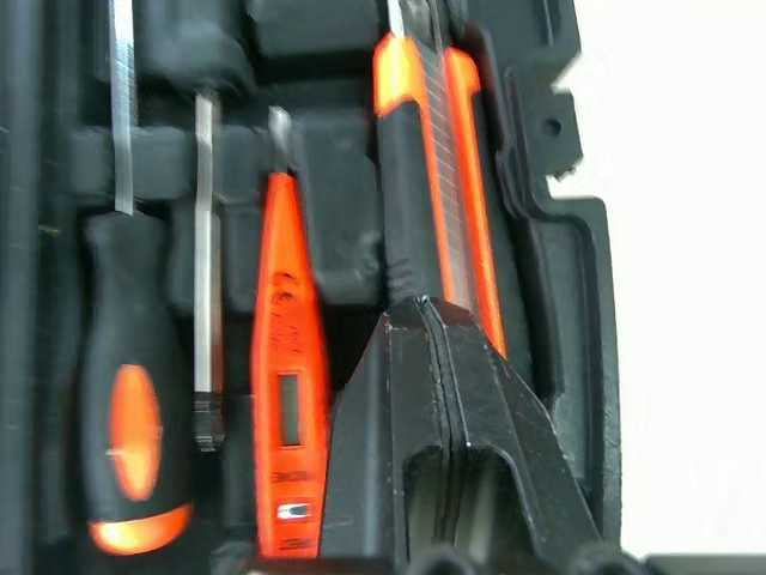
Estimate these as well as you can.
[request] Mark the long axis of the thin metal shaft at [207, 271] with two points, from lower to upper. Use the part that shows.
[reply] [210, 449] and [206, 89]
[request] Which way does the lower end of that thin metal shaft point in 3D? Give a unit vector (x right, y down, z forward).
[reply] x=0.04, y=1.00, z=-0.08
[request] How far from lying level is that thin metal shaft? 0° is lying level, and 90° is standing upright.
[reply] 5°
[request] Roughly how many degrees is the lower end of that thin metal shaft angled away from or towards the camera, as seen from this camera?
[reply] towards the camera by 8°
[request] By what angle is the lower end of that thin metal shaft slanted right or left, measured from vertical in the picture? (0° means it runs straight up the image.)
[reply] right by 1°
